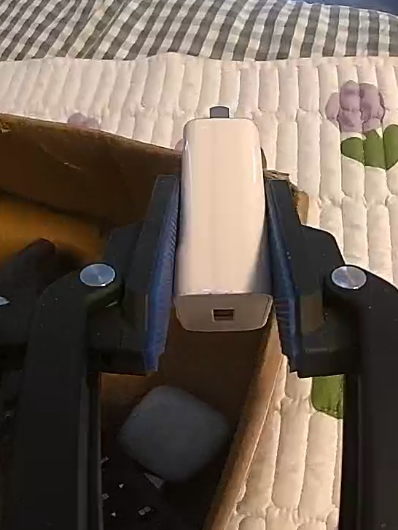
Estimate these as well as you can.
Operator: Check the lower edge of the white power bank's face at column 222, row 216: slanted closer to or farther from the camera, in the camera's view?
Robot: Closer to the camera.
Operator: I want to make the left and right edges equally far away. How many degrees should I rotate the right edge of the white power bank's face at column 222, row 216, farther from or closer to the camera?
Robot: Turn it farther from the camera by 1 degree.
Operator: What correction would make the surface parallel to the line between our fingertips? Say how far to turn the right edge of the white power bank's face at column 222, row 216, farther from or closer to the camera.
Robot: Turn it farther from the camera by 1 degree.
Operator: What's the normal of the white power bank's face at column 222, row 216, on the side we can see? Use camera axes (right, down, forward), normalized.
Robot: [-0.06, -0.38, -0.92]
